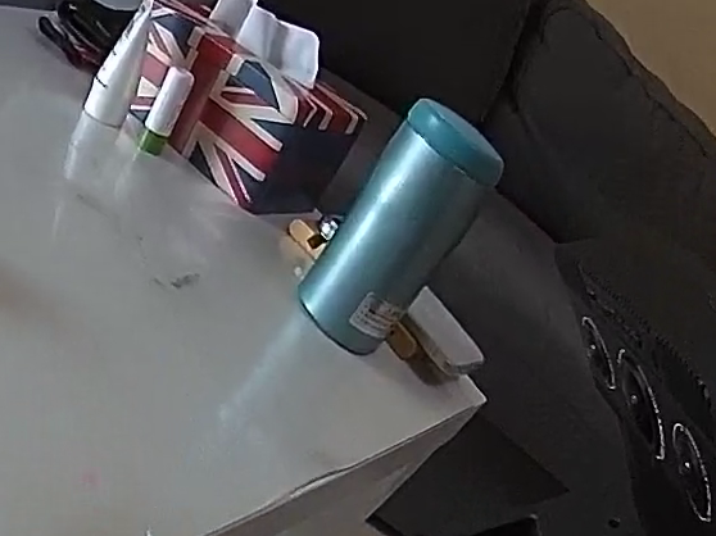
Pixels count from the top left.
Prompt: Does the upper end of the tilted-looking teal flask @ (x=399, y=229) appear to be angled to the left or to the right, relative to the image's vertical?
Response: right

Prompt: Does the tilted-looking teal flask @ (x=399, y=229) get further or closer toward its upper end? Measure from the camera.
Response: closer

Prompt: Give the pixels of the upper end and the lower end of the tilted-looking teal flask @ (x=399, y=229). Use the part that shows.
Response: (x=467, y=121) and (x=325, y=335)

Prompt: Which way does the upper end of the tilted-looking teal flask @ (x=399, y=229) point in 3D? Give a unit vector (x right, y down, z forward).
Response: (0.57, -0.75, -0.34)

